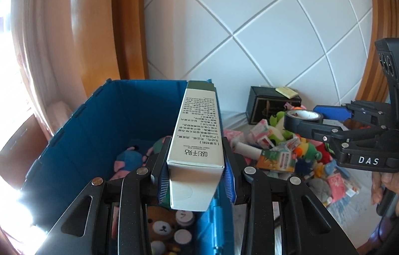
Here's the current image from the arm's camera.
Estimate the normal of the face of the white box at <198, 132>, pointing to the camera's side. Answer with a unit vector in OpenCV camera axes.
(0.11, -0.78, -0.62)

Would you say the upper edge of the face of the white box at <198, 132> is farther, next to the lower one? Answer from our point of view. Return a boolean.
True

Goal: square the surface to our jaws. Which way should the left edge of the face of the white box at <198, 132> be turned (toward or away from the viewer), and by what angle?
Turn it away from the viewer by 5 deg

